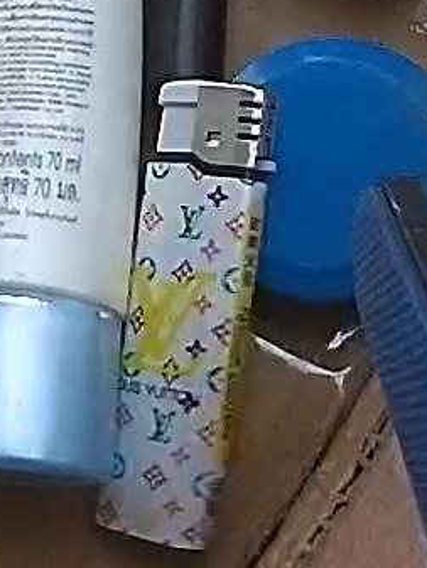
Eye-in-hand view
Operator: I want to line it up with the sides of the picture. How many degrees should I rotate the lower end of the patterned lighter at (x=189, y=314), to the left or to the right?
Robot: Turn it right by 8°
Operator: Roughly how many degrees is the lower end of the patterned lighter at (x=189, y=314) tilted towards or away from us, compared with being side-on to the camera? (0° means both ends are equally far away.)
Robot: Towards by 2°
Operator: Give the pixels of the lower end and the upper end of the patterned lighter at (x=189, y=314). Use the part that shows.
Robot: (x=156, y=545) and (x=219, y=81)
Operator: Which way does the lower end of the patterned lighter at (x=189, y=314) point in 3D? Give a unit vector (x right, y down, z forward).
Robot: x=-0.12, y=0.99, z=-0.06
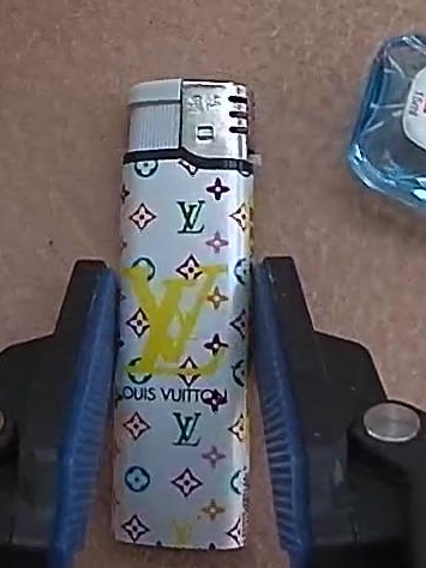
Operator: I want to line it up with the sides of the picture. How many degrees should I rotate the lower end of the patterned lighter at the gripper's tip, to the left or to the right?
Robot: Turn it right by 1°
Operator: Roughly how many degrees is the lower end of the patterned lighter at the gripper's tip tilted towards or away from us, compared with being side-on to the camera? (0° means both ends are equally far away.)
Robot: Towards by 1°
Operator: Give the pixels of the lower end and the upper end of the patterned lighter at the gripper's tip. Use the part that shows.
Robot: (x=182, y=549) and (x=188, y=79)
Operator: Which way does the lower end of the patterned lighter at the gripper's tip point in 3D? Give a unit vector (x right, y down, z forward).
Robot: x=0.00, y=1.00, z=-0.06
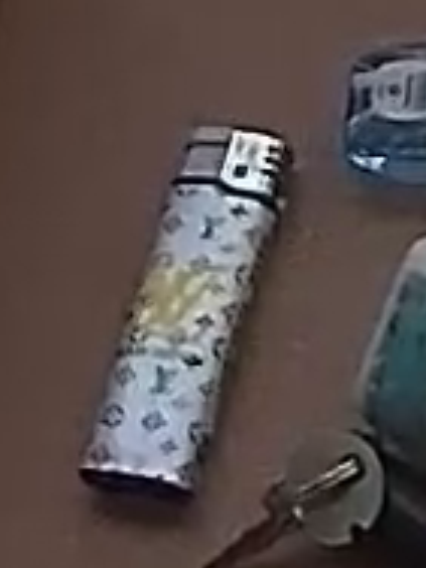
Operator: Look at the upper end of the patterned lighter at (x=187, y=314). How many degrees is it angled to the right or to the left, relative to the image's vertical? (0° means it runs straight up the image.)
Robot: Right by 17°
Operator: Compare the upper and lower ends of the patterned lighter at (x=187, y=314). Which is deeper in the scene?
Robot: Upper
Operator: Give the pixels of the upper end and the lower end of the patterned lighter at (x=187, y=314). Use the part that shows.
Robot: (x=247, y=124) and (x=129, y=503)
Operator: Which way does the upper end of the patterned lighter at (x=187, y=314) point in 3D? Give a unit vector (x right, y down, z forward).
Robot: x=0.27, y=-0.84, z=0.46
